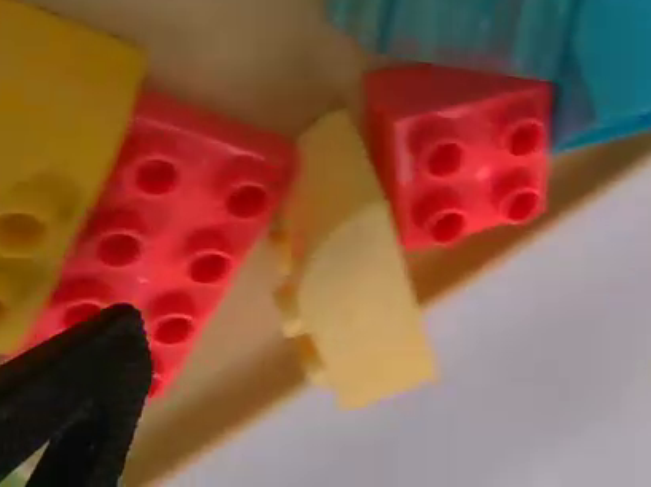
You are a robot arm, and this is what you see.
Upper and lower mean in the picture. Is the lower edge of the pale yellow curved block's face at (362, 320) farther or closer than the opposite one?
farther

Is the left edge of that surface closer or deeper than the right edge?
closer

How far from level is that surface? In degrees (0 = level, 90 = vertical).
6 degrees

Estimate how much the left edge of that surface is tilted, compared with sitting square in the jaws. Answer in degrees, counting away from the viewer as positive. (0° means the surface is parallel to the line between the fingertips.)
-15

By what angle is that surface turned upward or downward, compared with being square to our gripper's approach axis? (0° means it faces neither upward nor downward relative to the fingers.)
down by 3 degrees

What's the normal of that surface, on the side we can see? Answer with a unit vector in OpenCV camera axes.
(0.11, 0.63, -0.77)

